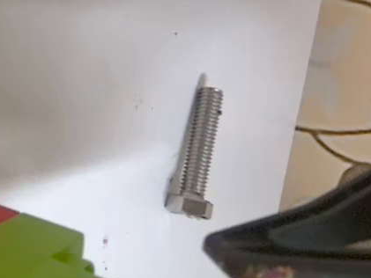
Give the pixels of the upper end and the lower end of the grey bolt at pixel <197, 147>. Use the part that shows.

<212, 79> and <182, 214>

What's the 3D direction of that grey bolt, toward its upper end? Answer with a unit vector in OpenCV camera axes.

[0.23, -0.96, 0.15]

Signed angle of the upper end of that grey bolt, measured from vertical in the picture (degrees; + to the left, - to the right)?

-13

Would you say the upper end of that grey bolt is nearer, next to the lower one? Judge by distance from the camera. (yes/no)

No.

